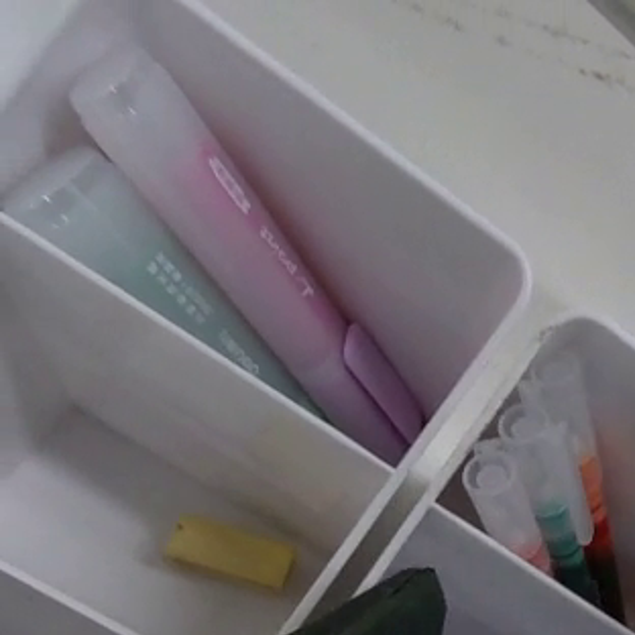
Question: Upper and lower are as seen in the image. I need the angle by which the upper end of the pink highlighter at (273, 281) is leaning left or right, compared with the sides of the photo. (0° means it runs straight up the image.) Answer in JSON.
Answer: {"direction": "left", "degrees": 39}

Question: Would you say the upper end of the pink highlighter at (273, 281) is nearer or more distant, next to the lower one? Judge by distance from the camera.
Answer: Nearer.

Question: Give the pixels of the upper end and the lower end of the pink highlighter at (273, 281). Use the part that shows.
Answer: (95, 64) and (411, 451)

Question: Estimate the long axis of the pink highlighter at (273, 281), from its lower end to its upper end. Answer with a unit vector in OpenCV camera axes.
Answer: [-0.52, -0.71, -0.47]

